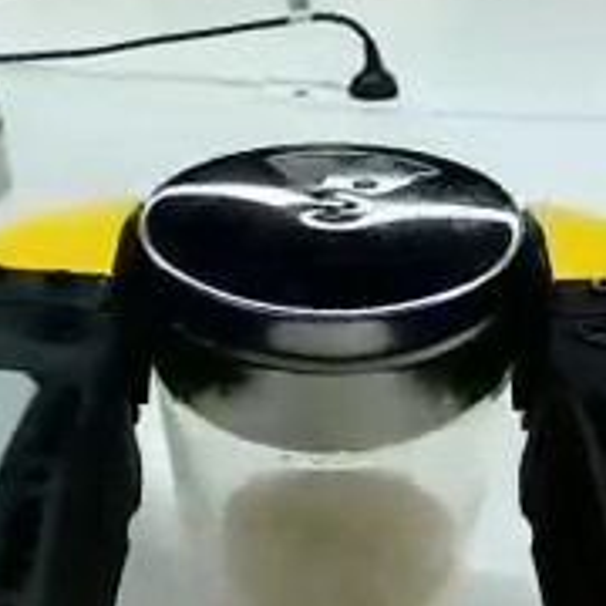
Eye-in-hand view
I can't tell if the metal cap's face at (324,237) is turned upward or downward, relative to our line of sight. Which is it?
Upward.
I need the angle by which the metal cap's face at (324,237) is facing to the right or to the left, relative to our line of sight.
0°.
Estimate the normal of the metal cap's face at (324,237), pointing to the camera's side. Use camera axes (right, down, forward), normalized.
x=-0.01, y=-0.78, z=-0.63
